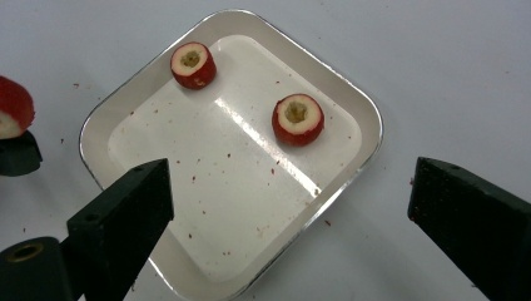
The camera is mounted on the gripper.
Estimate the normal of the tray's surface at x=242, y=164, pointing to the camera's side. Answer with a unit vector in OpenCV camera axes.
[-0.13, -0.33, -0.93]
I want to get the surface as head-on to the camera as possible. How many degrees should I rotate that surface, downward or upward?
Turn it downward by 17 degrees.
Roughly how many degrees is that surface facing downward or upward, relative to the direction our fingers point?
Upward by 38 degrees.
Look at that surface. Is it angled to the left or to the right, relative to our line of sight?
To the left.
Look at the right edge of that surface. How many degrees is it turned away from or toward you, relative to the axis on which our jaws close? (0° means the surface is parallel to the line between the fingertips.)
Toward me by 8 degrees.
